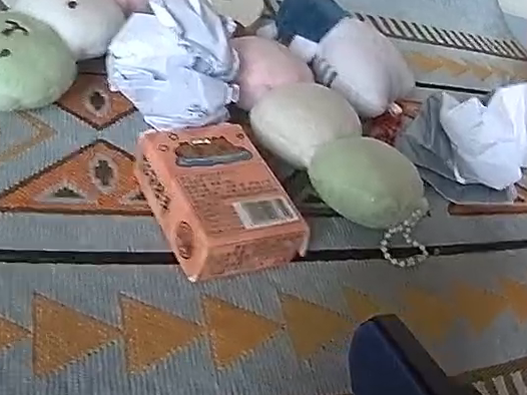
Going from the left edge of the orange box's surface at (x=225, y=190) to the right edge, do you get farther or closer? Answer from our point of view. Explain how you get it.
Normal (right, down, forward): [0.30, -0.70, -0.65]
Result: farther
